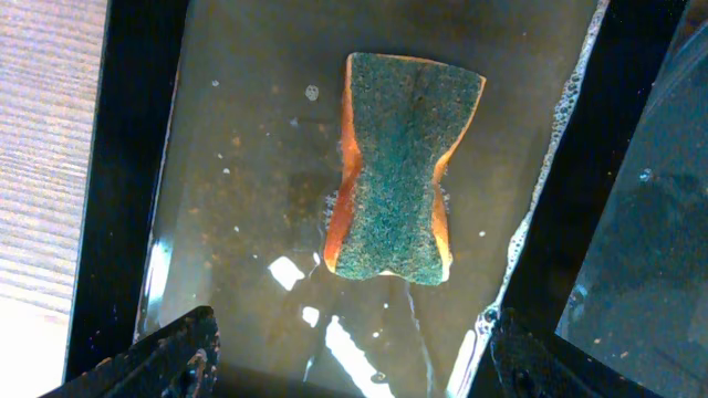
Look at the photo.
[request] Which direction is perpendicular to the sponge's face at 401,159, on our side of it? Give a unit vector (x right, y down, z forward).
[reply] x=-0.01, y=0.17, z=-0.99
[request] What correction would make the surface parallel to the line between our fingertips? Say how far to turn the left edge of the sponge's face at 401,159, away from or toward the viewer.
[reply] 0°
